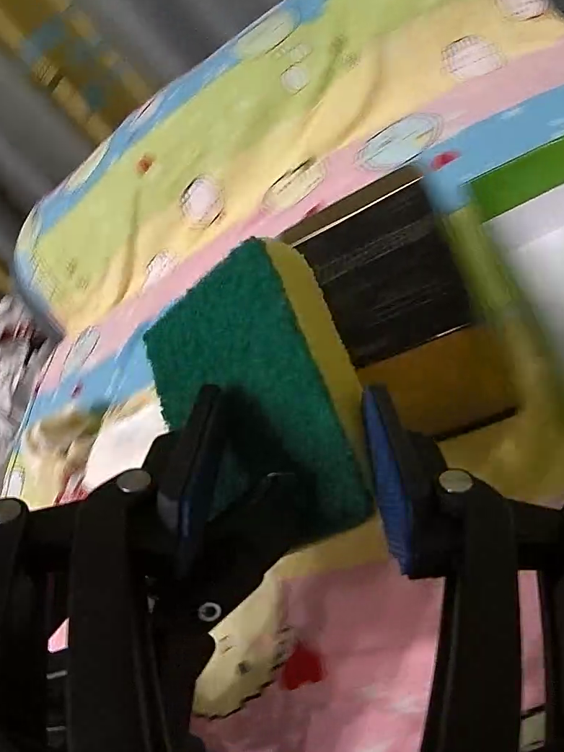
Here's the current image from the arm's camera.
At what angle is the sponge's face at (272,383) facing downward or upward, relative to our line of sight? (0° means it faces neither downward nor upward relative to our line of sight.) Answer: 0°
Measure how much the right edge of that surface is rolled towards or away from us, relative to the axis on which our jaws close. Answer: 35° towards
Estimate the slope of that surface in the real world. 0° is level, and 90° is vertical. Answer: 31°
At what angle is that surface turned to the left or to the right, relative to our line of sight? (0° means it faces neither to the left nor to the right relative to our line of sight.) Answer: 38° left
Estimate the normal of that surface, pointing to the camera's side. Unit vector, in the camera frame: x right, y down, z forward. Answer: (-0.60, -0.01, -0.80)
